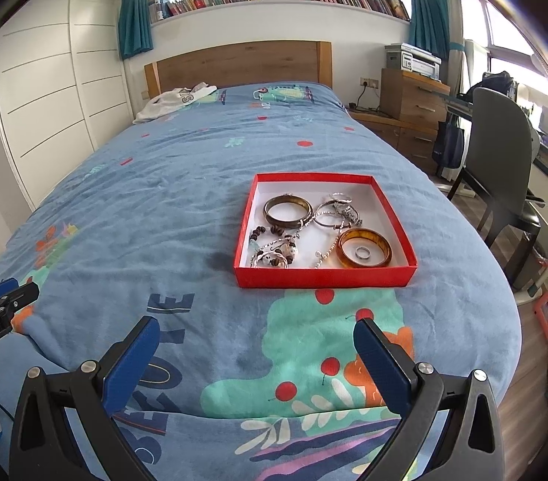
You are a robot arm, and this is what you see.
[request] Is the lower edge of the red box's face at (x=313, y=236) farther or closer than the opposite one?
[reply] Closer.
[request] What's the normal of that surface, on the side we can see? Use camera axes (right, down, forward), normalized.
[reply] [-0.05, -0.72, -0.69]
